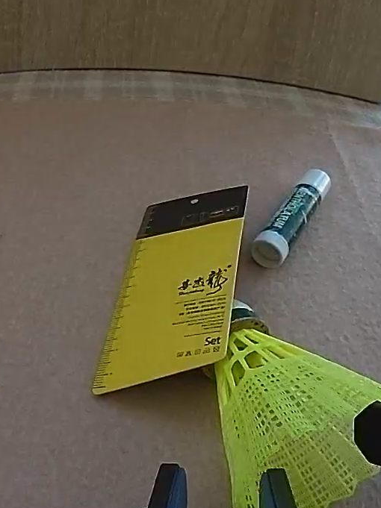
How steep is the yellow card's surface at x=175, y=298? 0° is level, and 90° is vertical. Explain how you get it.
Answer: Normal (right, down, forward): (-0.42, -0.67, -0.61)
Up: (0.13, -0.67, -0.73)
Result: 33°
